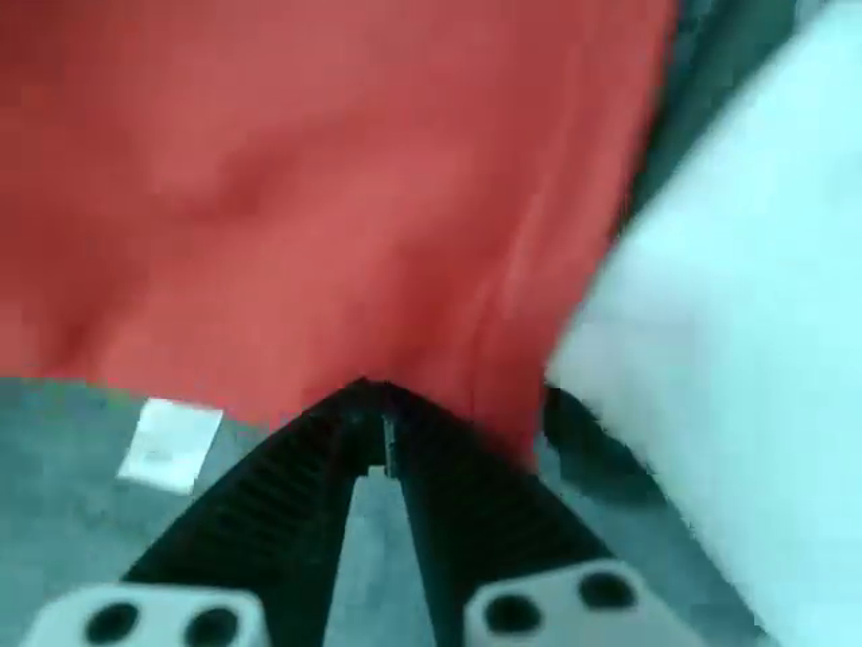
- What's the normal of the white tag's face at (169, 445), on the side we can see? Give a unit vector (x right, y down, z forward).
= (-0.01, 0.38, -0.92)
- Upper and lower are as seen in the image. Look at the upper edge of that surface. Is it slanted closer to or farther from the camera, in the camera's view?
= closer
